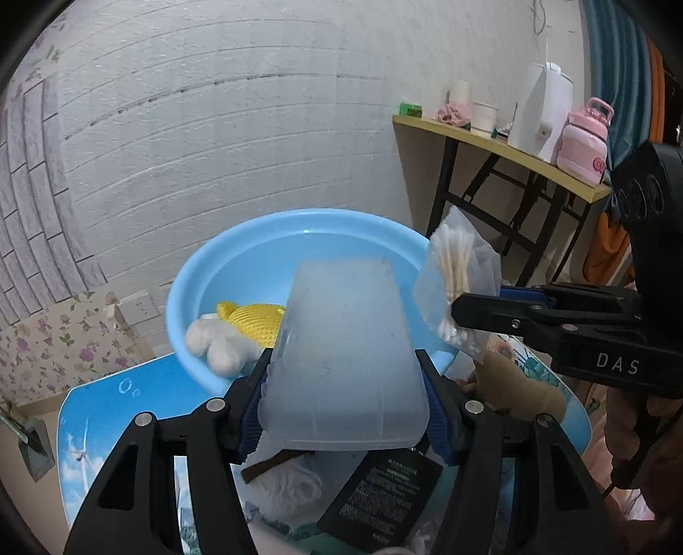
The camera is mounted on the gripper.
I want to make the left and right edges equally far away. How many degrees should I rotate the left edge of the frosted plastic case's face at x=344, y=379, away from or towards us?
turn it 4 degrees away from us

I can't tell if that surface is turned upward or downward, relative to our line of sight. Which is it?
upward

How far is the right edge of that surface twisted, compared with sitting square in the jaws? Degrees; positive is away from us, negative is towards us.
3

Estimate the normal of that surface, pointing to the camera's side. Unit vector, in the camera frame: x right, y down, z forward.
x=0.06, y=-0.66, z=-0.75

